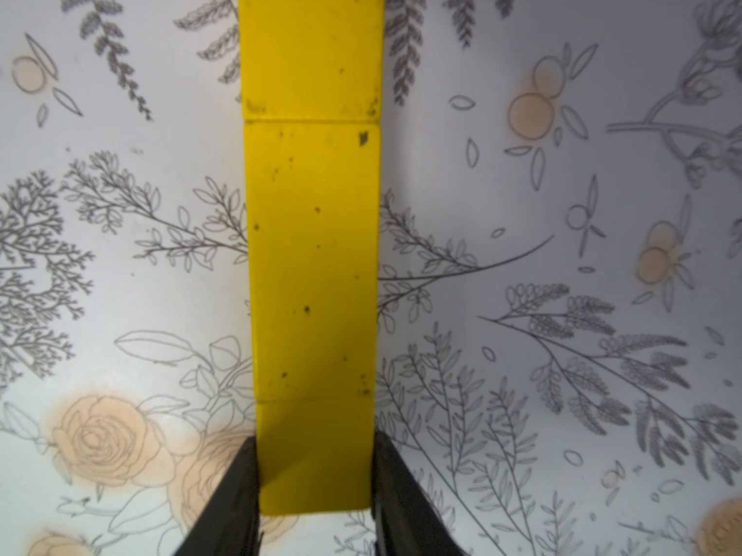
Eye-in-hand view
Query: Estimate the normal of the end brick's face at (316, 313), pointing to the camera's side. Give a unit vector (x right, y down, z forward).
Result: [0.24, 0.21, -0.95]
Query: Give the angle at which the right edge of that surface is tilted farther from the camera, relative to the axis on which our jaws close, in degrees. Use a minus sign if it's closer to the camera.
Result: 5
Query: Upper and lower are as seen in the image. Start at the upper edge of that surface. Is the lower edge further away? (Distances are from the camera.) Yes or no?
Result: Yes
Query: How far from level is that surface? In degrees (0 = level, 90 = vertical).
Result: 1 degree
